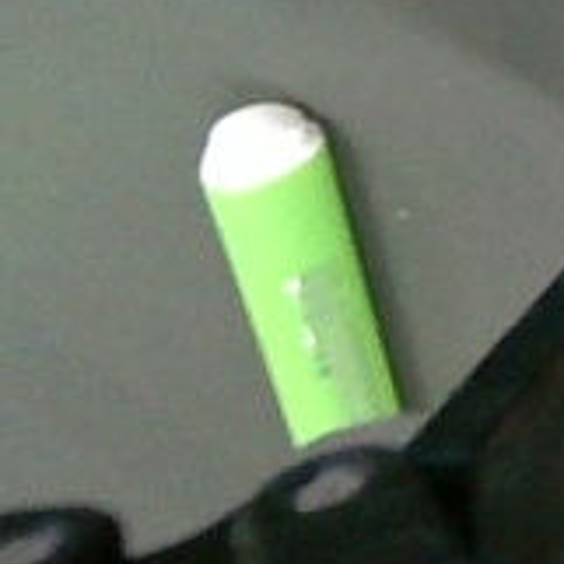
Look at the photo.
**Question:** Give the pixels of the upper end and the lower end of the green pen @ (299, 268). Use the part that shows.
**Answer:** (249, 105) and (350, 435)

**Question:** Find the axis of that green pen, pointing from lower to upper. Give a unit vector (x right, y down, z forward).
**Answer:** x=-0.27, y=-0.76, z=-0.60

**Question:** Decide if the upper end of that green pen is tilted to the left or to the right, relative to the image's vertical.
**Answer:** left

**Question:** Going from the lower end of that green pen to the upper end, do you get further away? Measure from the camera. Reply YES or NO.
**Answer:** NO

